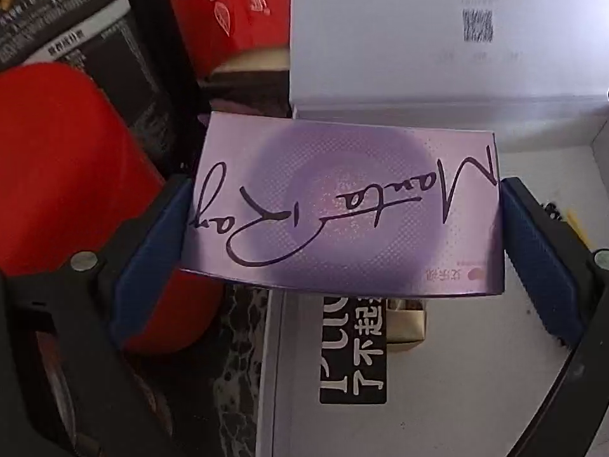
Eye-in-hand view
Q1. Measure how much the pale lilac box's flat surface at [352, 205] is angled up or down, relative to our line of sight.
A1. 13° up.

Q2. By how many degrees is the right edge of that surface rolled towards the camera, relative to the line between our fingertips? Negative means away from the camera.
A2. 0

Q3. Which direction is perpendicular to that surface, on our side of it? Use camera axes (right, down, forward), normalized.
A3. (-0.08, -0.16, -0.98)

